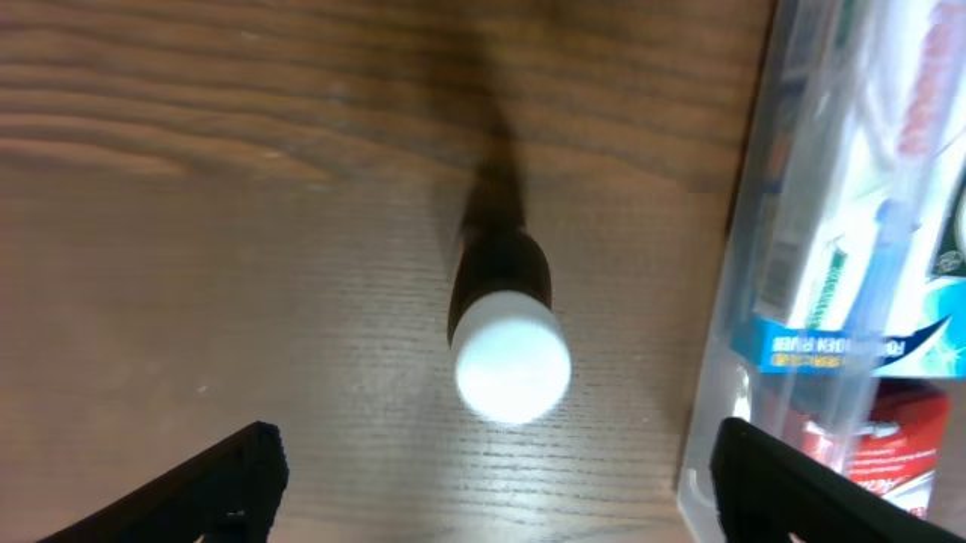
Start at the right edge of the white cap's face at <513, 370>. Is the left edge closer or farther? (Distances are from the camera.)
closer
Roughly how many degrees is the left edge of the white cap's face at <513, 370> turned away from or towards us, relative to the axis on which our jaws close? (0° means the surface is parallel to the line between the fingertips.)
6° towards
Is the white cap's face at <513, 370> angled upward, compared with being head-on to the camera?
no
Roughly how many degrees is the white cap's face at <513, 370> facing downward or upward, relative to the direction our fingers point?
11° up
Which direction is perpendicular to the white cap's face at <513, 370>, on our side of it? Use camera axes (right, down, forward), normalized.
[0.09, 0.25, -0.96]
